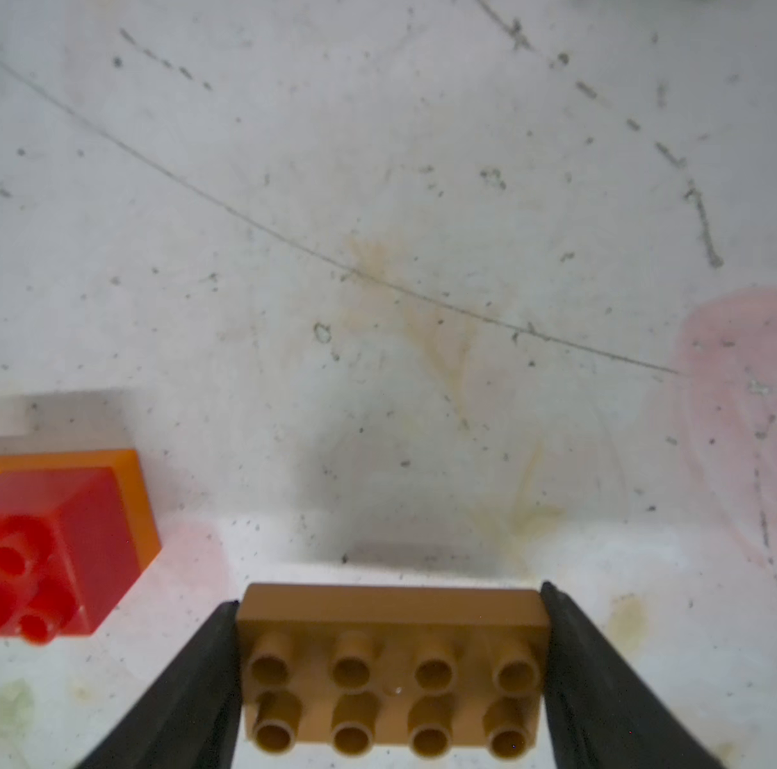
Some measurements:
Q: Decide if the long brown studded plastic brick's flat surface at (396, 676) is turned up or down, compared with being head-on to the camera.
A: Down
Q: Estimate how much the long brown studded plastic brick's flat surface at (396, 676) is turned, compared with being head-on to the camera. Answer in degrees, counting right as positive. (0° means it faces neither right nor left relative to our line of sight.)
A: 3
